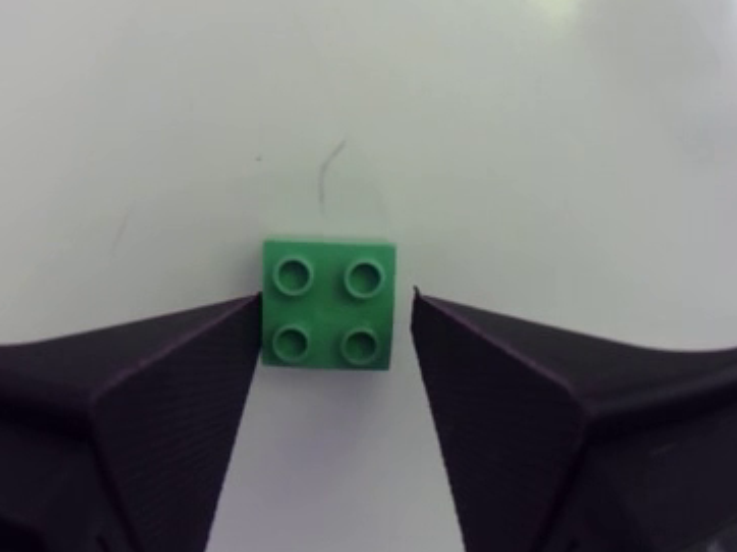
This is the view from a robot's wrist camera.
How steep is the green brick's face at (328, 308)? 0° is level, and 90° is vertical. 4 degrees
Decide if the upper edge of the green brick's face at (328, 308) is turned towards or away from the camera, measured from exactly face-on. Towards
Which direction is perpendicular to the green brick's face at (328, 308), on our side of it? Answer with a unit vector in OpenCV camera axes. (0.03, 0.23, -0.97)
